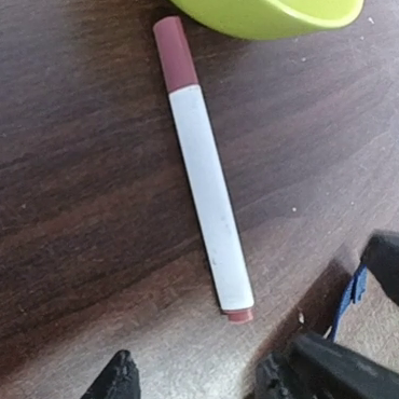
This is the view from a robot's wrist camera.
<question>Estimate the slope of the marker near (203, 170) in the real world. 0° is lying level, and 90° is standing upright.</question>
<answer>1 degree</answer>
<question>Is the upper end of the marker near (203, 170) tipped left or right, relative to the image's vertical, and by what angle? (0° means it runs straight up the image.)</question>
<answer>left by 14 degrees</answer>
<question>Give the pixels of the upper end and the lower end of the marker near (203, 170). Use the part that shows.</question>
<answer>(164, 17) and (241, 322)</answer>
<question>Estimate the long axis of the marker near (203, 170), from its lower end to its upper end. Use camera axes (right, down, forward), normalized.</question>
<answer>x=-0.24, y=-0.97, z=-0.07</answer>
